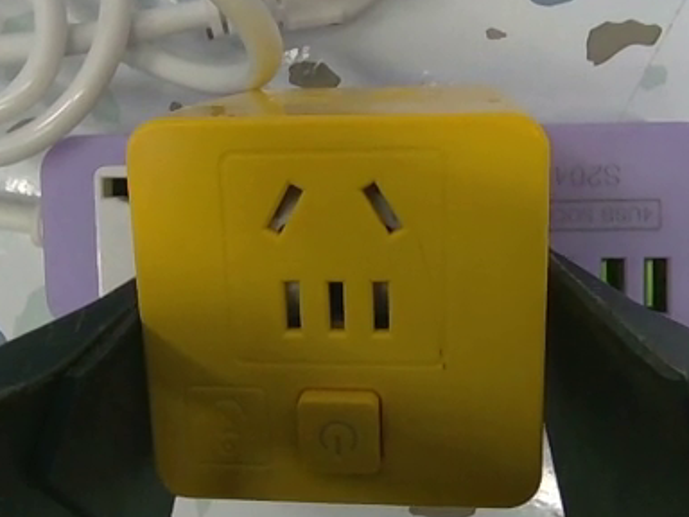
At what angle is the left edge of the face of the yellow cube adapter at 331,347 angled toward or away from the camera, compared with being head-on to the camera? 7° away
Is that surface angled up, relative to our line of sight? no
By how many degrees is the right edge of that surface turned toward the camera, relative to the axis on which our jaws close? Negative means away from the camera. 3
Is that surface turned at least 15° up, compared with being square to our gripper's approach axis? yes
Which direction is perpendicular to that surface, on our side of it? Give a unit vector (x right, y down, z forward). (-0.09, 0.29, -0.95)
